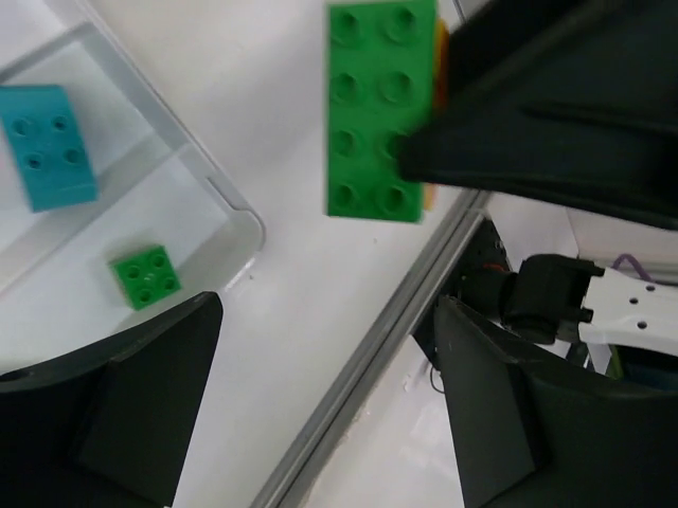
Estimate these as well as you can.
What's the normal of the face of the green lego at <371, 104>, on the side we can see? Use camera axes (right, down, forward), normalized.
x=-0.28, y=0.22, z=-0.94

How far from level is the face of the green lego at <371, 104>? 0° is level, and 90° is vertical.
58 deg

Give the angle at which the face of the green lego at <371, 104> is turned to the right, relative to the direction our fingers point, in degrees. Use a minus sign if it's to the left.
-19

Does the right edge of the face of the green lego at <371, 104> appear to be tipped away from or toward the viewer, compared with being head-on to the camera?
Toward the viewer

